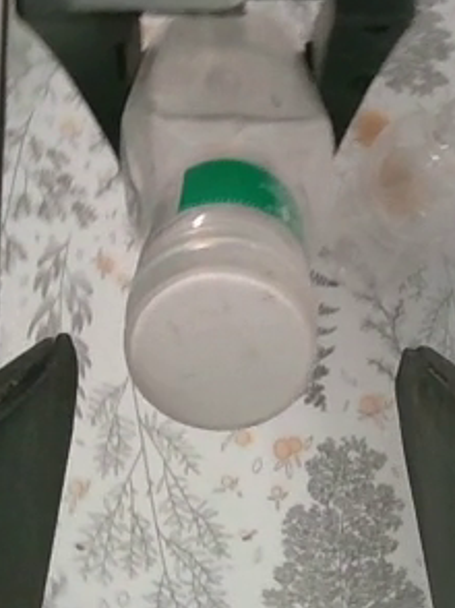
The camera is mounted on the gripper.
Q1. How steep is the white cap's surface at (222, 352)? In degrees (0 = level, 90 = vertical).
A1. 49°.

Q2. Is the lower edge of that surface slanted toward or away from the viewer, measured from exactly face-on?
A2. Away.

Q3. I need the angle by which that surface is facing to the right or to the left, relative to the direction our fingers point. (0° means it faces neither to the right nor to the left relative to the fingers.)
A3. Right by 1°.

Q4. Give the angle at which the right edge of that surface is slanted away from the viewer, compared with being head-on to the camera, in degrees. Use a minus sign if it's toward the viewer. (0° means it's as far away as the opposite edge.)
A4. -1

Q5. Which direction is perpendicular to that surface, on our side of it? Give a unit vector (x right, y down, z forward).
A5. [0.00, 0.48, -0.88]

